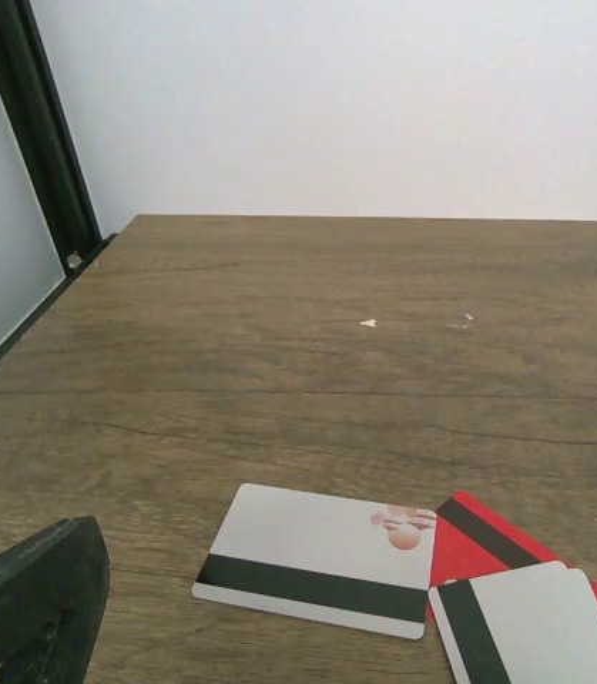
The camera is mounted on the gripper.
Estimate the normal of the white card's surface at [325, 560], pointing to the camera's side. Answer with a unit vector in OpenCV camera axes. (-0.08, -0.82, -0.57)
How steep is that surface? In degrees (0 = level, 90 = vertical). 1 degree
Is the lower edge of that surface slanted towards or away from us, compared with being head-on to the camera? towards
